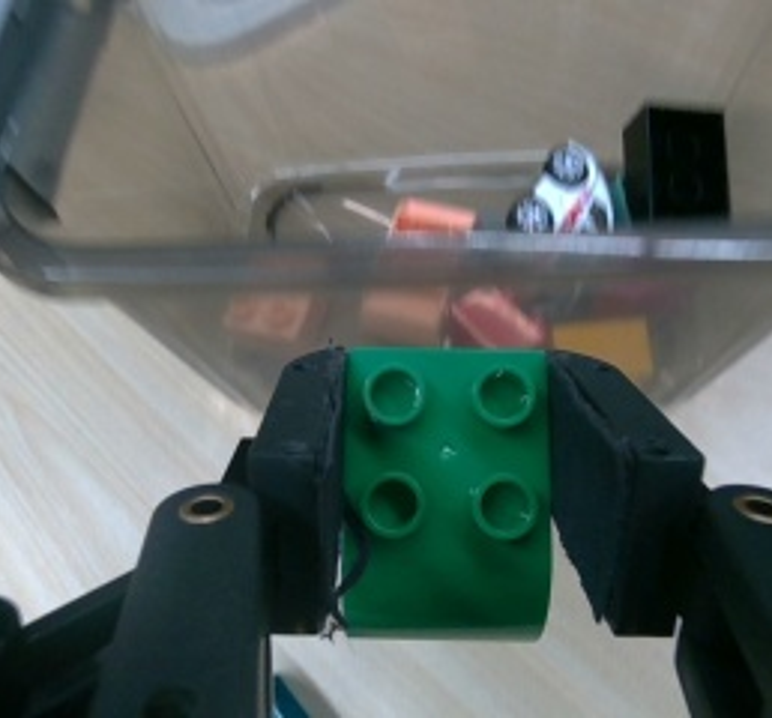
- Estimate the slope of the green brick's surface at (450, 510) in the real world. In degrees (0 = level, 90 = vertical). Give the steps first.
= Normal (right, down, forward): (-0.01, -0.21, -0.98)
Up: (-0.10, -0.44, -0.89)
Result: 15°
